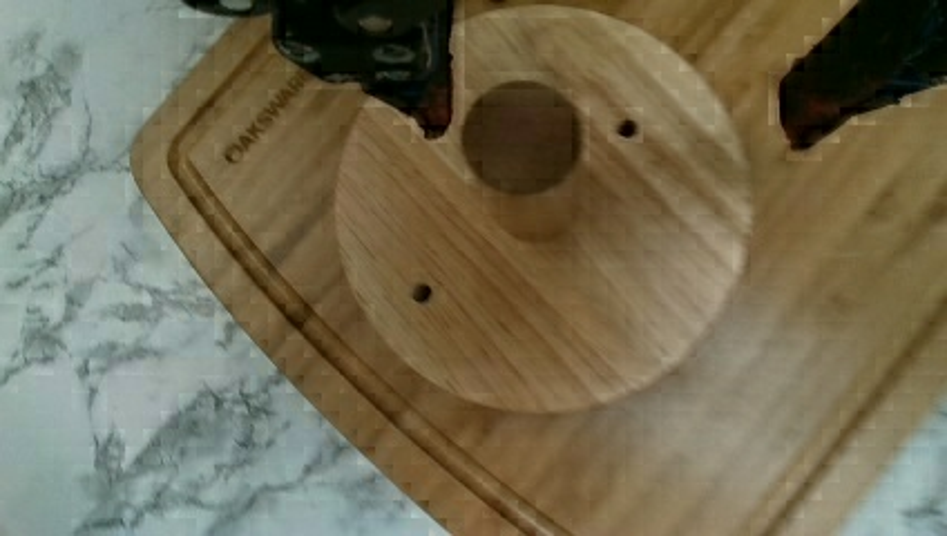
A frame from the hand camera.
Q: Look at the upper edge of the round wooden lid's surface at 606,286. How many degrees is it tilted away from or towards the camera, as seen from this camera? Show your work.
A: Normal (right, down, forward): [-0.14, -0.16, -0.98]
Result: 8° away from the camera
